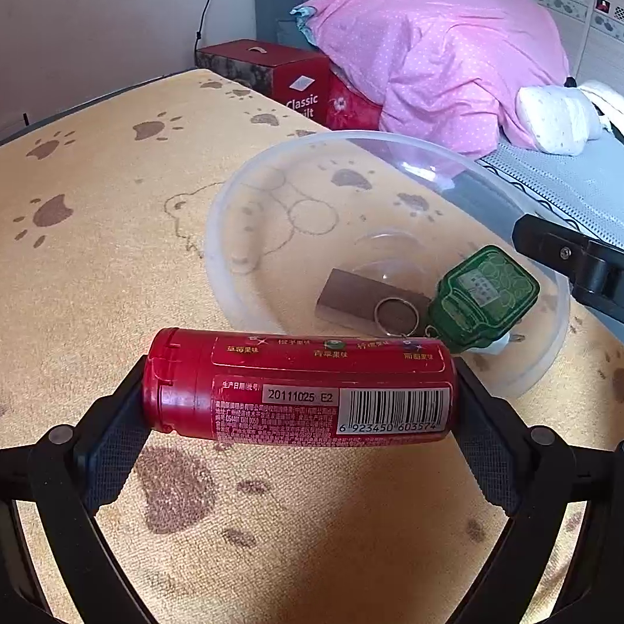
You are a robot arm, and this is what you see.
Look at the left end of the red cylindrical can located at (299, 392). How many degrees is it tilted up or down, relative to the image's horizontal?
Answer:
1 degree up
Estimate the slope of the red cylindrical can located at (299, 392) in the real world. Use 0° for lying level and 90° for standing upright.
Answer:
1 degree
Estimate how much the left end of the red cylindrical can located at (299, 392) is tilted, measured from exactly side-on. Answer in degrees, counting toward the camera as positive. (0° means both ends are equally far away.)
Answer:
2
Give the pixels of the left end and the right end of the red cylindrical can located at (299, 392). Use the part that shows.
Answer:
(142, 381) and (456, 387)
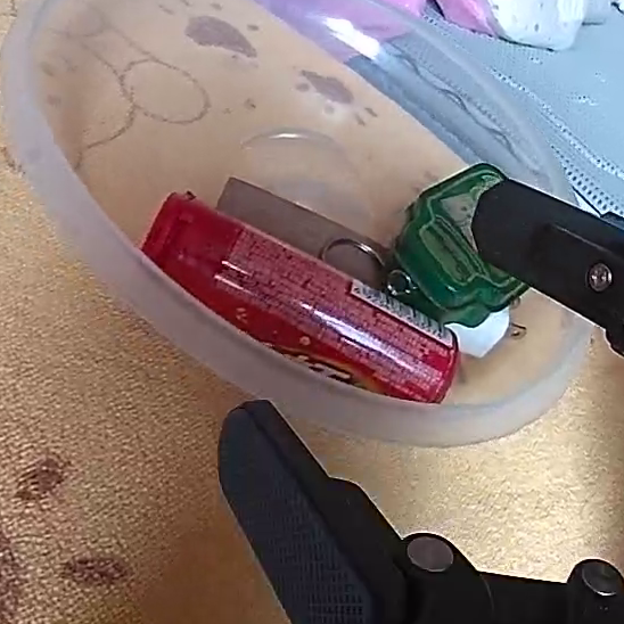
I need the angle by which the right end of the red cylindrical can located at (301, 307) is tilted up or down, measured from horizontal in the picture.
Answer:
29 degrees down
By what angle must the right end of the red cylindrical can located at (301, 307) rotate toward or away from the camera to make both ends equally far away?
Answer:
Turn it 7 degrees toward the camera
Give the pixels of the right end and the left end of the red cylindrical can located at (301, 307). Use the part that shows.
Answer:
(447, 390) and (151, 226)
